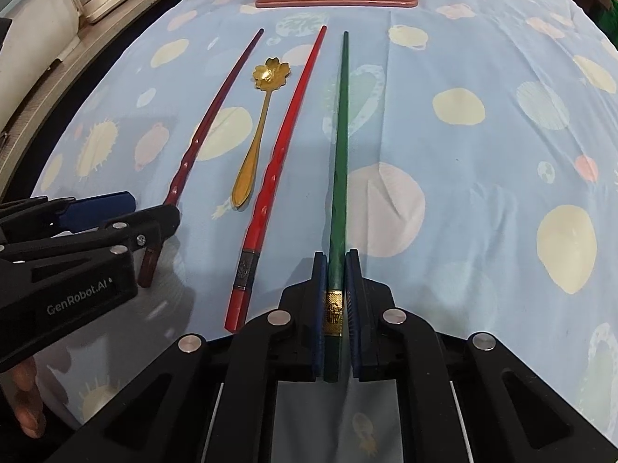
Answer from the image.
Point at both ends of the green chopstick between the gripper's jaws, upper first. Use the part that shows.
[346, 31] and [331, 382]
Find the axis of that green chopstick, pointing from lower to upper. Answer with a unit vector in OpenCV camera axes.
[0.09, -0.92, 0.39]
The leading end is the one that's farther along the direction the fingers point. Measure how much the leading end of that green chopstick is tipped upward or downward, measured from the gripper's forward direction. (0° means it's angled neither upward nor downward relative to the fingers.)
Up by 43°.
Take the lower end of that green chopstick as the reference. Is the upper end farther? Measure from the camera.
Yes.
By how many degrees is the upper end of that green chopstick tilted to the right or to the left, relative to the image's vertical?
Right by 2°.
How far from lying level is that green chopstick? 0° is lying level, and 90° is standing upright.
2°.
